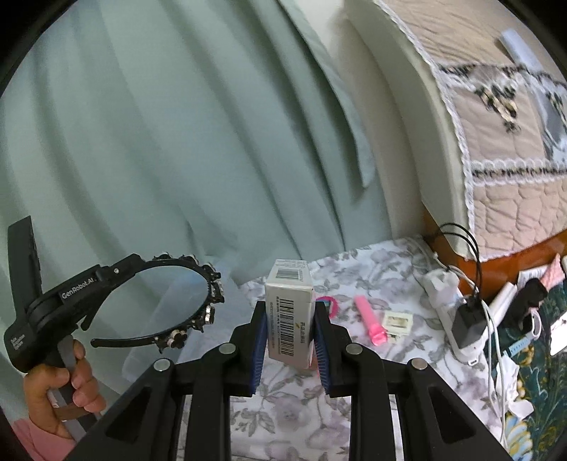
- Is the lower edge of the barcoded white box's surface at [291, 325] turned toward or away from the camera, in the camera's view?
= away from the camera
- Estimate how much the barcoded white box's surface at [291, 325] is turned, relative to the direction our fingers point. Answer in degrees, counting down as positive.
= 2
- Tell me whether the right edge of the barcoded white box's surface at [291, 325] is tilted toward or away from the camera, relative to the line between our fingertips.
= toward the camera
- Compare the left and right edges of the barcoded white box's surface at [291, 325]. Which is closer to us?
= the right edge
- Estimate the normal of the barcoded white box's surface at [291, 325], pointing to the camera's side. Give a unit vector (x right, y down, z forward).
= x=-0.29, y=0.20, z=-0.94
